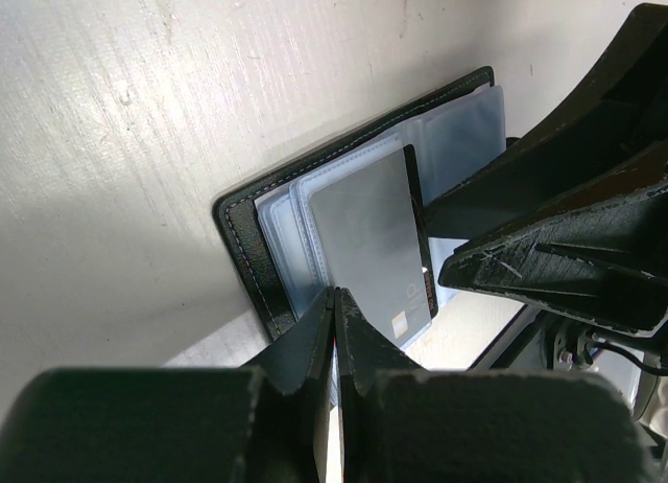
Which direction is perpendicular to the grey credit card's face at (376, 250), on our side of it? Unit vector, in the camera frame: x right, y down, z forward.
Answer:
x=0.62, y=0.18, z=-0.76
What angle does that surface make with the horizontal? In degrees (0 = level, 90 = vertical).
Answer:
3 deg
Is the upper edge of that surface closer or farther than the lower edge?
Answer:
Closer
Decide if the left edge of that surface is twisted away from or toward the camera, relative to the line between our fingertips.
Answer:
Toward the camera
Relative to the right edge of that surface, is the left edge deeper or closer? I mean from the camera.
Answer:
Closer
